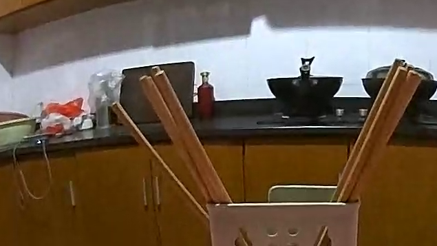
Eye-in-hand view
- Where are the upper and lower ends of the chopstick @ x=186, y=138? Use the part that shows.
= x=151, y=70 and x=225, y=206
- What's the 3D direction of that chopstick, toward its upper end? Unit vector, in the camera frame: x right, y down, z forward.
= x=-0.46, y=-0.87, z=-0.18
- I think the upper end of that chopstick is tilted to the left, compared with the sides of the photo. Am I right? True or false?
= true
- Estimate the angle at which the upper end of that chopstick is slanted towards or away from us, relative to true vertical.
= 7 degrees towards
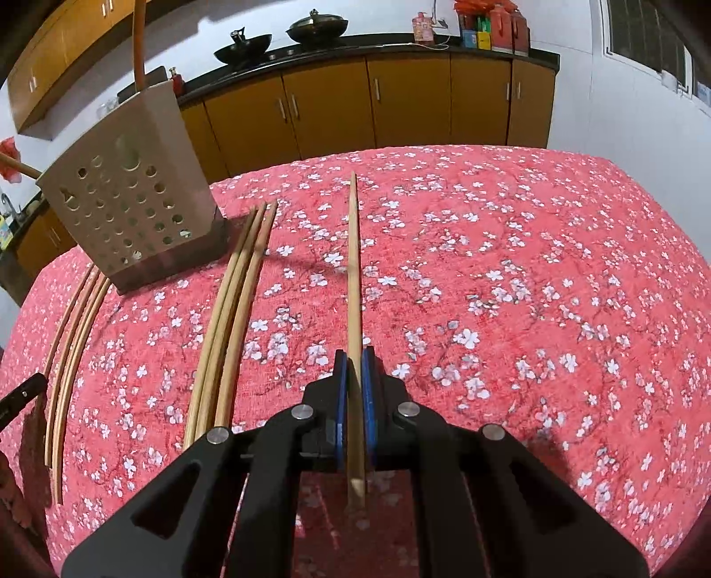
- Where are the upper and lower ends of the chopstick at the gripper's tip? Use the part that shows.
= x=353, y=172 and x=356, y=508
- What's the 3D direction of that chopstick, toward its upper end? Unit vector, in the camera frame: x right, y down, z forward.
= x=-0.01, y=-0.74, z=0.67
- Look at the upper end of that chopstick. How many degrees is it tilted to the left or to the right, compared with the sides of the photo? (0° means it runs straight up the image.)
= 1 degree left
